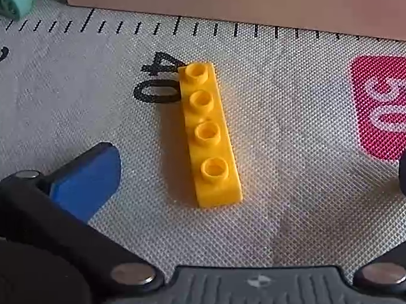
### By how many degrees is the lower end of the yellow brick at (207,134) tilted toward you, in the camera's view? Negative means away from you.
37

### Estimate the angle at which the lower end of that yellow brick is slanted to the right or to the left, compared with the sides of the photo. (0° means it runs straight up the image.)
10 degrees to the right

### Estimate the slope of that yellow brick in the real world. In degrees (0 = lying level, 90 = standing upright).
0 degrees

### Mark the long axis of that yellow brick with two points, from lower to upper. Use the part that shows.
(220,207) and (195,62)

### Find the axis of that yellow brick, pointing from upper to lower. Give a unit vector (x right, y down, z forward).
x=0.13, y=0.83, z=-0.55

